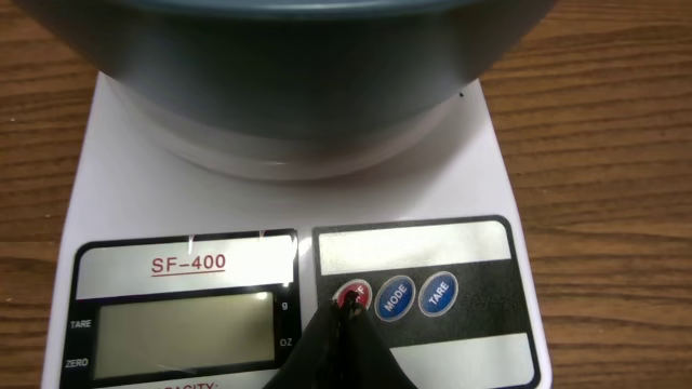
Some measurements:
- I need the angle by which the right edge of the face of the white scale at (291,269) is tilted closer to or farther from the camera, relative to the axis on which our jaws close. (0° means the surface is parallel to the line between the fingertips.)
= 5° farther from the camera.
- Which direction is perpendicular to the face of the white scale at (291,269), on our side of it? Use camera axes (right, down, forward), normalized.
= (0.08, -0.30, -0.95)
